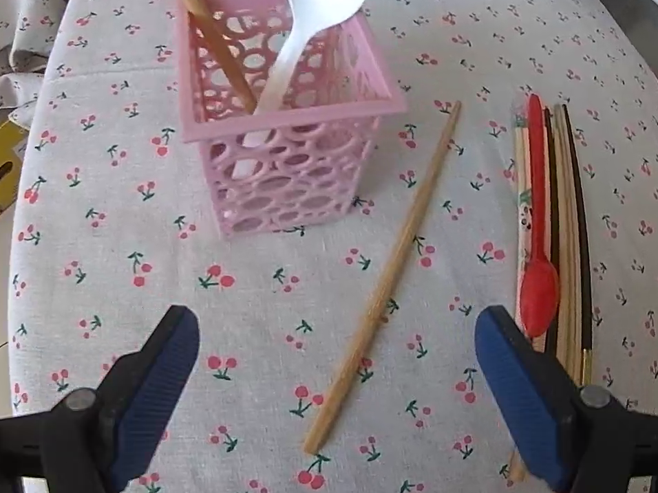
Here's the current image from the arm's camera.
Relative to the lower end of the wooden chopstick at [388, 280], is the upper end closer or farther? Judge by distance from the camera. farther
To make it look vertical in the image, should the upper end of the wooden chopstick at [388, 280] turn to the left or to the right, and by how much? turn it left by 23 degrees
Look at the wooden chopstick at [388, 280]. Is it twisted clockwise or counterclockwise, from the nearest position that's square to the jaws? CW
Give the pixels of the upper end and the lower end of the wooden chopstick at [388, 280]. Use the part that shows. [459, 101] and [307, 453]
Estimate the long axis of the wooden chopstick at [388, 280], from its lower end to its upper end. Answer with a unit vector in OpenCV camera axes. (0.42, -0.81, 0.41)
